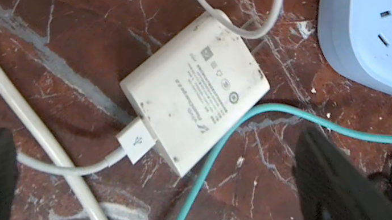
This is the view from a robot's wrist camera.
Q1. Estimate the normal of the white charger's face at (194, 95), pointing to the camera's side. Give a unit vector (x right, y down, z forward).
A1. [0.37, 0.15, -0.92]

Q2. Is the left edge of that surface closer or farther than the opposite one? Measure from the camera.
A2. Closer

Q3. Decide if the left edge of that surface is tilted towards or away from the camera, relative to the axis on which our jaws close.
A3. Towards the camera

